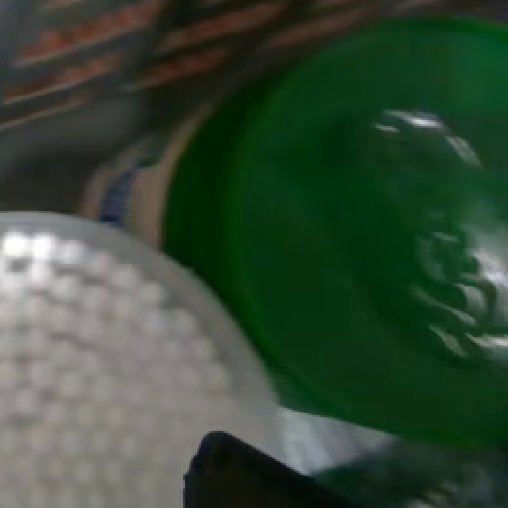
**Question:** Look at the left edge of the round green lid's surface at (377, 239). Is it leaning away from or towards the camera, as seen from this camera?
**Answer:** Towards.

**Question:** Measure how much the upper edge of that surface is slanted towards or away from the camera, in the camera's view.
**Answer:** 3 degrees away.

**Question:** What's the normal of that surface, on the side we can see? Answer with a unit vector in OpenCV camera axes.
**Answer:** [0.47, -0.02, -0.88]

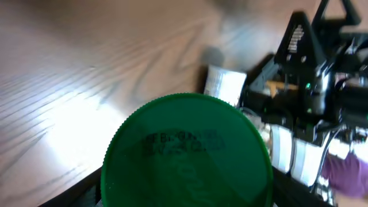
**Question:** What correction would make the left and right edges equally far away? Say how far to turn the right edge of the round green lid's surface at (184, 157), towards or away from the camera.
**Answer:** Turn it 1 degree towards the camera.

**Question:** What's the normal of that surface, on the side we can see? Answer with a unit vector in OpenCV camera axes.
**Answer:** [0.02, -0.15, -0.99]

